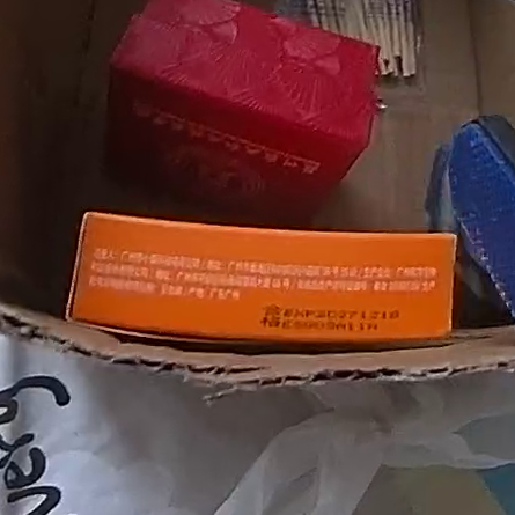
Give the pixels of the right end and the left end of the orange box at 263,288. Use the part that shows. 454,292 and 73,268
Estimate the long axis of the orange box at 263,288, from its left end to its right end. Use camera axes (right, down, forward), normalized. x=0.99, y=0.09, z=0.14
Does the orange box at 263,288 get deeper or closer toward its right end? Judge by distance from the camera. deeper
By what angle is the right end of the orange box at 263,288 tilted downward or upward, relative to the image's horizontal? down by 4 degrees
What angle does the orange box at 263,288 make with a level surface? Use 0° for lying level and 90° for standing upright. 0 degrees
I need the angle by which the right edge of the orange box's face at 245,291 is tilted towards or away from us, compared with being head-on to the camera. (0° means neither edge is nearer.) away by 8 degrees
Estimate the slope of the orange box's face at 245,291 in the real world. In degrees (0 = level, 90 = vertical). 3 degrees
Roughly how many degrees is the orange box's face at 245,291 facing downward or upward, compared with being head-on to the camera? up by 4 degrees
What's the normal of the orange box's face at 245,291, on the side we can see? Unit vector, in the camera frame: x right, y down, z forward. x=0.15, y=-0.12, z=-0.98
